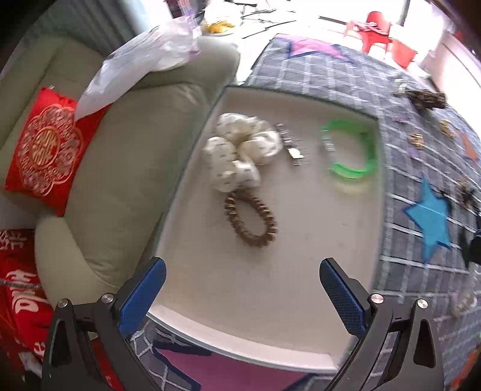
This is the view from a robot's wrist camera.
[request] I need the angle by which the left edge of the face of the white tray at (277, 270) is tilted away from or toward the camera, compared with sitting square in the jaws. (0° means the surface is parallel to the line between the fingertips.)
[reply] 8 degrees away from the camera
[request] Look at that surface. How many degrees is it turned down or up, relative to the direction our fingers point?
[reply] 30 degrees up
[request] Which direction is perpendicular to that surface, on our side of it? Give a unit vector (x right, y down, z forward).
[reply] x=-0.14, y=-0.30, z=-0.95
